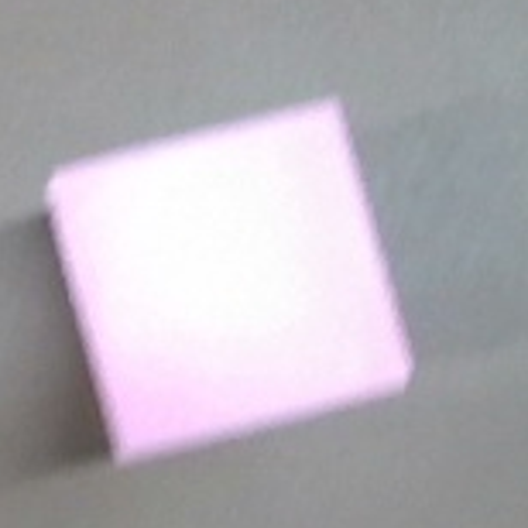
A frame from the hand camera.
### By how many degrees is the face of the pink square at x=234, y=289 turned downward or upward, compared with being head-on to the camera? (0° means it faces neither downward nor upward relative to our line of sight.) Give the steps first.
Normal (right, down, forward): [0.12, -0.08, -0.99]
Result: up by 4°

